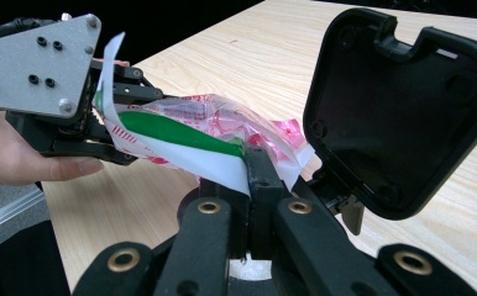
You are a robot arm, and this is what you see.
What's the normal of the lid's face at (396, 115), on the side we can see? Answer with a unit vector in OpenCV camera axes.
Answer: [-0.93, 0.20, -0.30]
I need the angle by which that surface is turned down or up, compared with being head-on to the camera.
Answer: 11° down
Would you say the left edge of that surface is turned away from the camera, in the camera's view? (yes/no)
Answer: yes
